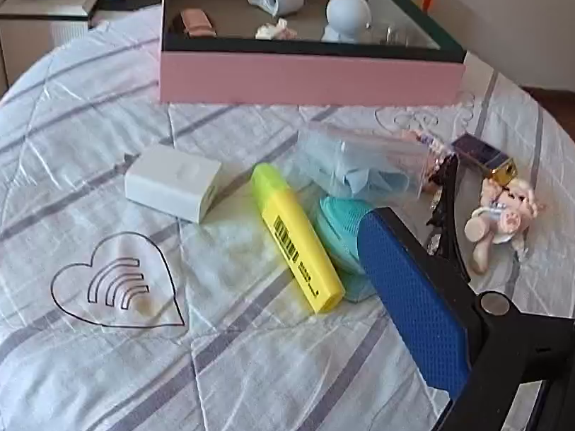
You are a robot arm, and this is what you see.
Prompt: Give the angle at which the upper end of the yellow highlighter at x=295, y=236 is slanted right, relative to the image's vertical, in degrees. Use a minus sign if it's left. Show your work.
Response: Ends: upper x=256, y=165; lower x=333, y=308
Result: -28

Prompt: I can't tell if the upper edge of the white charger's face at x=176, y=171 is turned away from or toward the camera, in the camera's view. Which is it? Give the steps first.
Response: Normal (right, down, forward): (0.19, -0.65, -0.74)
Result: away

